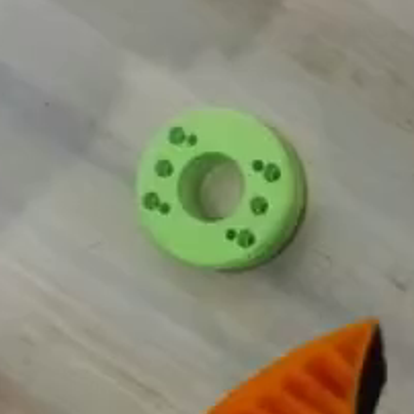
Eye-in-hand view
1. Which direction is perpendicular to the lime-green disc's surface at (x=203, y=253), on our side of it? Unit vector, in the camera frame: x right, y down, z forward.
x=-0.48, y=-0.14, z=-0.87
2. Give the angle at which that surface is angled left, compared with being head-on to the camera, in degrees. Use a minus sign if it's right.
29
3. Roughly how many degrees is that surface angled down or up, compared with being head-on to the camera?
up by 6°
